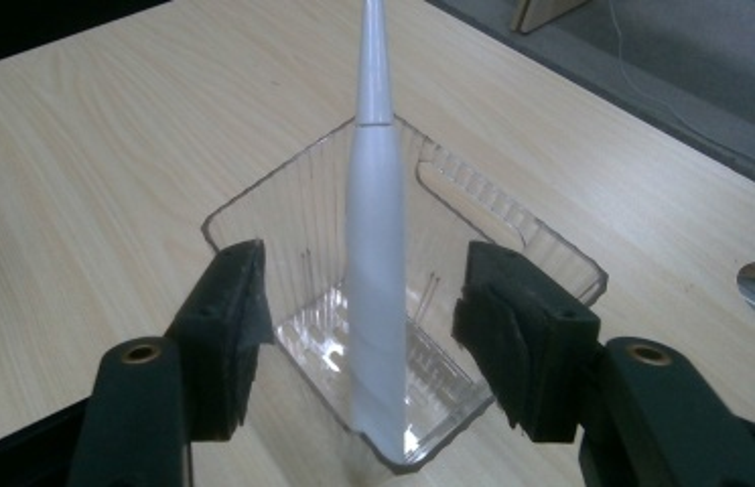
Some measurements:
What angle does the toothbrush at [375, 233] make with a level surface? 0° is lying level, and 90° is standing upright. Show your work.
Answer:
Ends: upper [371, 0]; lower [378, 460]
Axis, lower to upper (right, down, forward): x=-0.02, y=-1.00, z=-0.09
Up: x=0.10, y=-0.56, z=-0.82
Result: 39°
